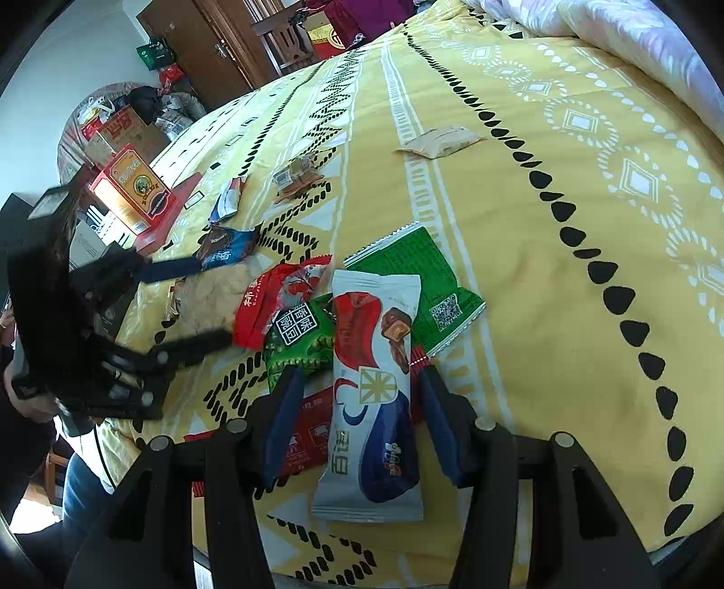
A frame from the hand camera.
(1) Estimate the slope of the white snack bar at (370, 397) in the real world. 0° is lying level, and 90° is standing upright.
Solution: 3 degrees.
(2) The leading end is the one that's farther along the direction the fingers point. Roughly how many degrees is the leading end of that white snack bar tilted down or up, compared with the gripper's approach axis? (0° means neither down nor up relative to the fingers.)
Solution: Up by 48 degrees.
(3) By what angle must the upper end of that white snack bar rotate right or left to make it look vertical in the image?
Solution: Turn it left by 1 degree.
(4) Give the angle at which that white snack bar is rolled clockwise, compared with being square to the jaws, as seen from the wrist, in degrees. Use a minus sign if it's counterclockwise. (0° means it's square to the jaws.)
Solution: 2
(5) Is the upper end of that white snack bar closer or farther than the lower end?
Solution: Farther.
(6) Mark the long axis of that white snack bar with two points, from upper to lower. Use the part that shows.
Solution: (373, 270) and (367, 522)
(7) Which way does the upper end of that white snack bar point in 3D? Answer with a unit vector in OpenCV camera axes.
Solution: x=0.03, y=-0.87, z=0.49
